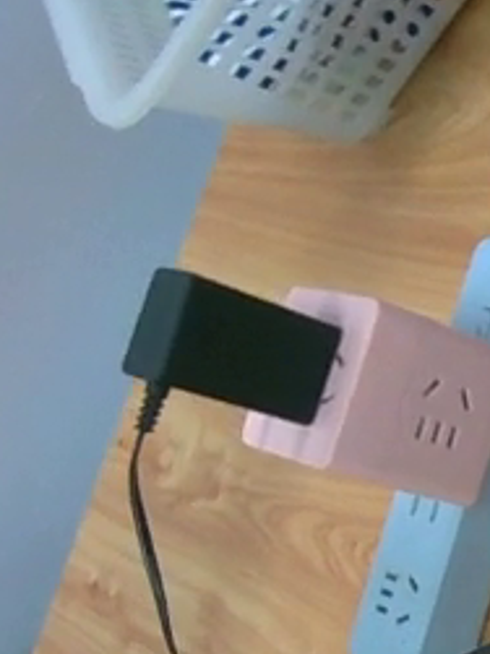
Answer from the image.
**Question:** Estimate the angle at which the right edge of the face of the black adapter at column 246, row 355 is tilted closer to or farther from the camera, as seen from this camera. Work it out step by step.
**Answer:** Normal (right, down, forward): (0.41, 0.15, -0.90)
Result: 25° farther

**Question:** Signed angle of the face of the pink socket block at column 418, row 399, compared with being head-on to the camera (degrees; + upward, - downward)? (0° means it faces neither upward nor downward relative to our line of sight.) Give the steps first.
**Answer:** Normal (right, down, forward): (0.42, 0.09, -0.90)
Result: -9

